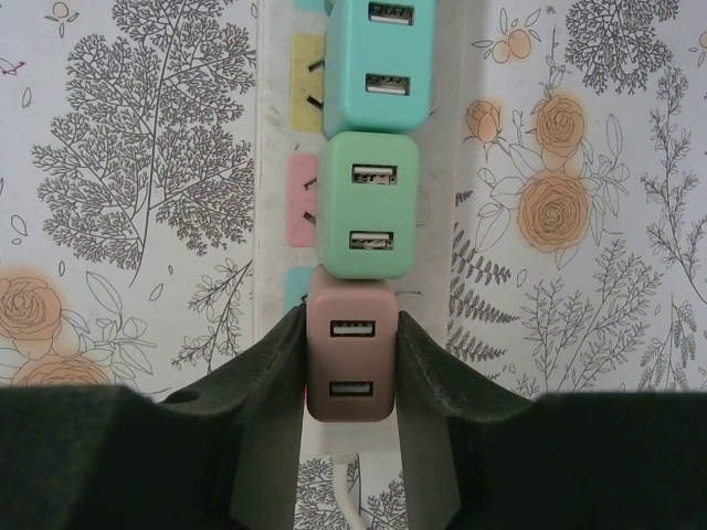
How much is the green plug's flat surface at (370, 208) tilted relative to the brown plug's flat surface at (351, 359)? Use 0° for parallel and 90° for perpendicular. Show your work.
Normal (right, down, forward): [0.11, 0.17, -0.98]
Other normal: [0.10, 0.17, -0.98]
Result: 0 degrees
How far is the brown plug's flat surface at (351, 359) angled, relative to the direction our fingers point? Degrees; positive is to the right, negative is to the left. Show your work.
Normal (right, down, forward): [0.10, 0.17, -0.98]
Fingers: [0.01, -0.77, 0.64]
Result: 8
